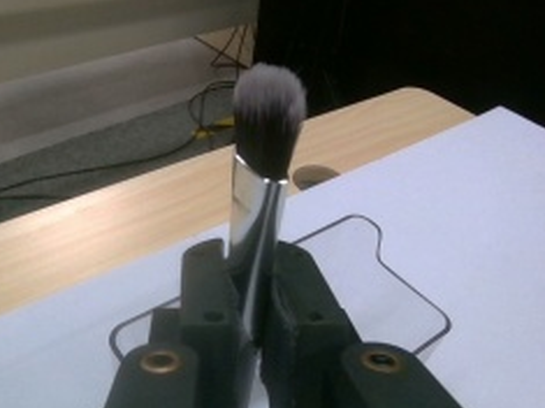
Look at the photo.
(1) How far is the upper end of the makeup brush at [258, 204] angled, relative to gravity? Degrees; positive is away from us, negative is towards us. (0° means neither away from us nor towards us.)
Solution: 19
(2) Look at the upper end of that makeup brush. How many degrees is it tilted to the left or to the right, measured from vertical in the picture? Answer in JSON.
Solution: {"direction": "right", "degrees": 7}
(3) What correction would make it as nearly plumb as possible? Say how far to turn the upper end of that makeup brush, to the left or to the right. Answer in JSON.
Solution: {"turn": "right", "degrees": 6}
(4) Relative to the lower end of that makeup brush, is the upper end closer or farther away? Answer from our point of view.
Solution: closer
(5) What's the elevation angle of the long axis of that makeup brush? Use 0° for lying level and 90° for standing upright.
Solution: 71°
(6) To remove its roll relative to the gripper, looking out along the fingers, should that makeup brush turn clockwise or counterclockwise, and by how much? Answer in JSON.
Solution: {"turn": "CCW", "degrees": 4}
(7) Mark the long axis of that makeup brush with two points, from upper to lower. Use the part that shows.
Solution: [275, 66] and [242, 336]
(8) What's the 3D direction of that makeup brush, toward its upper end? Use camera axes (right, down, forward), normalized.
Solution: x=0.12, y=-0.94, z=-0.33
